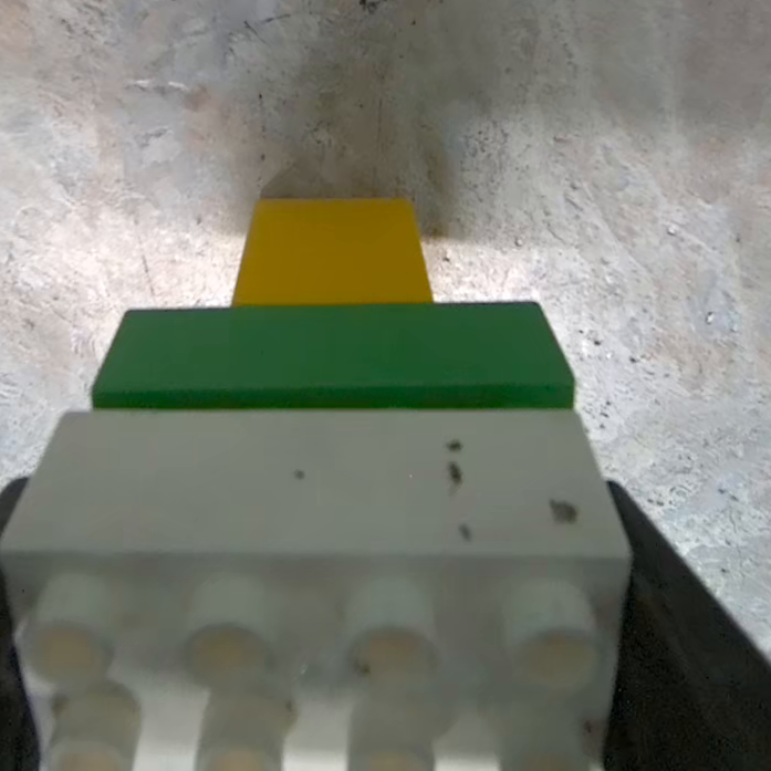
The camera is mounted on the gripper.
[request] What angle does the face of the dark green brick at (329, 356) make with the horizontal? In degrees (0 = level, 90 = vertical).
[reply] 83 deg
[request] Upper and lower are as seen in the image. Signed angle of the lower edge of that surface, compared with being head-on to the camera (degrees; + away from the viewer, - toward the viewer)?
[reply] -50
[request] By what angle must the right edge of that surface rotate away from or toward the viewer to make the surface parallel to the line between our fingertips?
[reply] turn it 2 deg away from the viewer
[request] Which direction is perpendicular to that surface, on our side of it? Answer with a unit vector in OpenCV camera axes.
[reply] x=0.02, y=-0.74, z=-0.67
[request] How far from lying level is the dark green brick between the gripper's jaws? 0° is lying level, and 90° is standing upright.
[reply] 1 deg
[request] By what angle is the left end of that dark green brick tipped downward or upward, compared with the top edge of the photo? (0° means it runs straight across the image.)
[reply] 0 deg
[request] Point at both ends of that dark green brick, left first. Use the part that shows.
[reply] (94, 358) and (571, 359)
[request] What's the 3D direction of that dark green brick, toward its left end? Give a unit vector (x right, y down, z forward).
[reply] x=-1.00, y=0.01, z=-0.05
